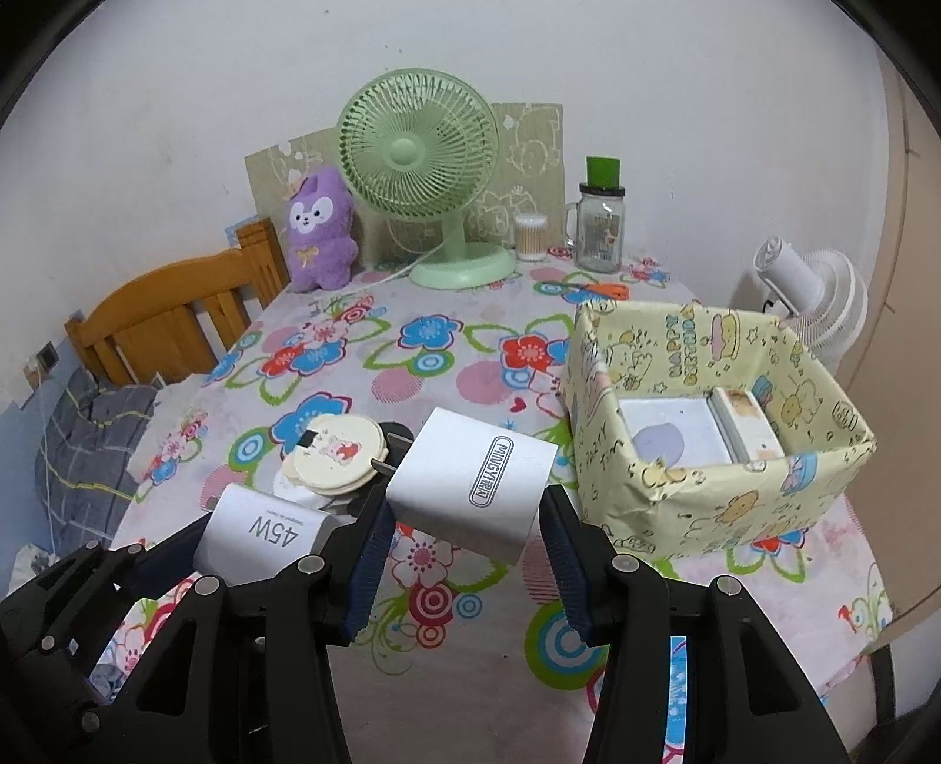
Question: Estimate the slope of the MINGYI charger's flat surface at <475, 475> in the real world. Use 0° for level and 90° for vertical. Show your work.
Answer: Normal (right, down, forward): [-0.02, -0.68, -0.73]
Up: [-0.09, -0.78, -0.62]
Result: 9°

